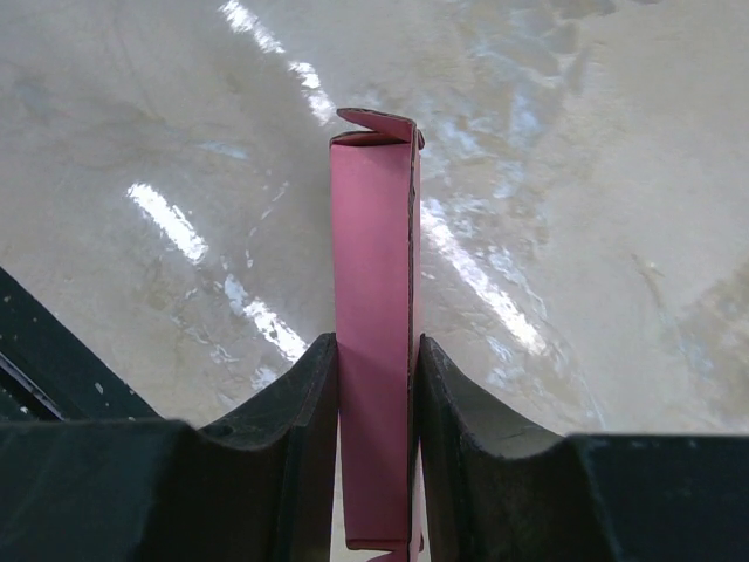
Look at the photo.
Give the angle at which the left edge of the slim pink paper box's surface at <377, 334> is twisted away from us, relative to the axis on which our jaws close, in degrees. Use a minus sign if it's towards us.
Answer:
8
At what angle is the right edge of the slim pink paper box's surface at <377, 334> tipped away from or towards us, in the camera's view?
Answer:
9° towards
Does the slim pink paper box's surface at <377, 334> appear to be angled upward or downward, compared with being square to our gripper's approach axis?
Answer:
up
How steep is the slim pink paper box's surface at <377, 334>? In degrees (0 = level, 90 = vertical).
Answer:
12°
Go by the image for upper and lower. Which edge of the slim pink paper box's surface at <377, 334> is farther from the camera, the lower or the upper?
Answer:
lower
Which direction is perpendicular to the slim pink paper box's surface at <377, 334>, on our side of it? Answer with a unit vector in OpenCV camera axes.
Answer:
(-0.15, 0.09, -0.98)
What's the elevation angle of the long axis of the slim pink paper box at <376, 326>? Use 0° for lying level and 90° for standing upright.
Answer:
1°
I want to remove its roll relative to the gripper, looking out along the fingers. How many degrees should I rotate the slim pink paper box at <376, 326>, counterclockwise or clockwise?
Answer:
turn it 2° CW
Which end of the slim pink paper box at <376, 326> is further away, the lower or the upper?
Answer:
lower
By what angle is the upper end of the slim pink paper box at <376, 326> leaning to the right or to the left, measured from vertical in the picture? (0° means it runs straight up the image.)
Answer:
2° left
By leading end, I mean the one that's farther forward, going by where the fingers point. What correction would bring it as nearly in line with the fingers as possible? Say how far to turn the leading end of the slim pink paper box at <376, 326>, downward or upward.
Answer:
turn it 46° down
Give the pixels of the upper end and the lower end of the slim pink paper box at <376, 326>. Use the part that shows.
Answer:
<370, 109> and <383, 560>
